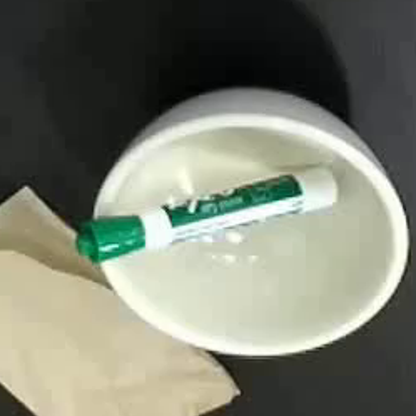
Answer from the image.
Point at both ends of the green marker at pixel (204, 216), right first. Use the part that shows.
(336, 183) and (76, 247)
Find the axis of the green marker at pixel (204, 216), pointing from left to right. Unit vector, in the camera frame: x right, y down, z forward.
(0.89, -0.23, 0.39)
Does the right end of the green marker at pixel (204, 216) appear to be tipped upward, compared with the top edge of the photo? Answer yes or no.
yes
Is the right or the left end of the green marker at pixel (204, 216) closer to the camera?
the left end
